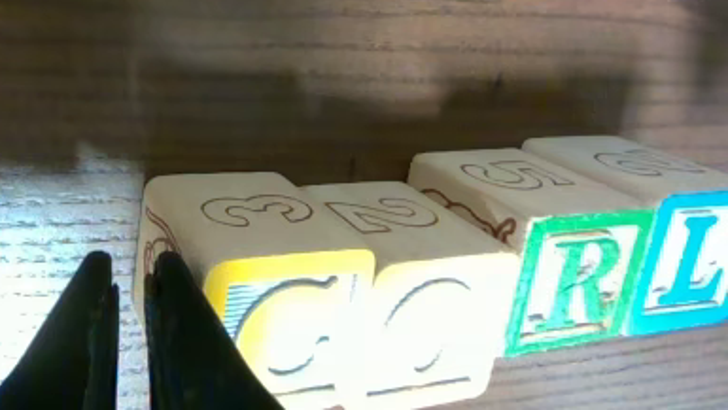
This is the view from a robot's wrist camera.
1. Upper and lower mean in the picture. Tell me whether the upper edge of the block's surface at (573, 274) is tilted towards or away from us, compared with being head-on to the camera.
towards us
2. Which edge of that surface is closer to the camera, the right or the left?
the left edge
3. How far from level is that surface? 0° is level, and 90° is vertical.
1 degree
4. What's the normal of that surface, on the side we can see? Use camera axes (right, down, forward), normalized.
x=0.56, y=0.42, z=-0.72
